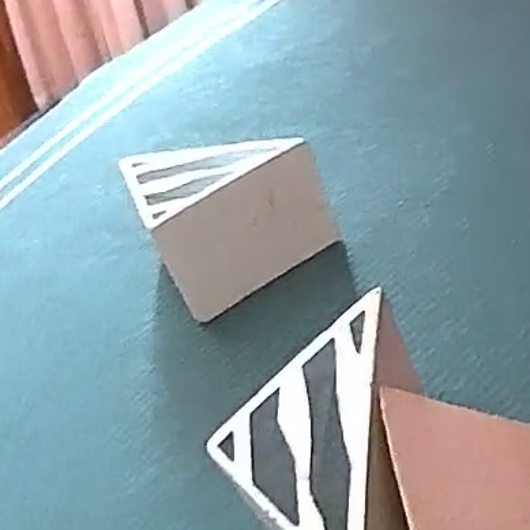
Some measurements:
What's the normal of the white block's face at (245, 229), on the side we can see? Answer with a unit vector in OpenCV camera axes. [0.30, 0.47, -0.83]
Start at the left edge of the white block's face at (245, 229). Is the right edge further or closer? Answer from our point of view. Further
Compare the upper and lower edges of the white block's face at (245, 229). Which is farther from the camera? Lower
